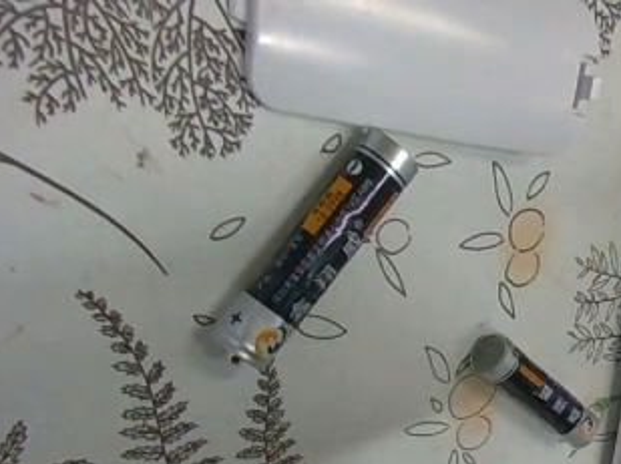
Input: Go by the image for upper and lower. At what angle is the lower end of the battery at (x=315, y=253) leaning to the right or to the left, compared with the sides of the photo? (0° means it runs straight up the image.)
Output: 37 deg to the left
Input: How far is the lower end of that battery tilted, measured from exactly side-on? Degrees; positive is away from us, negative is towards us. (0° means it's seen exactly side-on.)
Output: -5
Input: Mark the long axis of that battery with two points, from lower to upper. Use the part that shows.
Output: (x=233, y=362) and (x=398, y=144)
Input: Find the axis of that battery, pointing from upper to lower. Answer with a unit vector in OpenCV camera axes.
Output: (-0.61, 0.79, -0.10)
